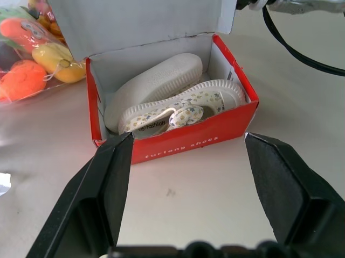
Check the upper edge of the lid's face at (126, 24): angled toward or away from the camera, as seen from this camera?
toward
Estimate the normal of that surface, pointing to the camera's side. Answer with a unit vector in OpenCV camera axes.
x=0.27, y=0.72, z=-0.64
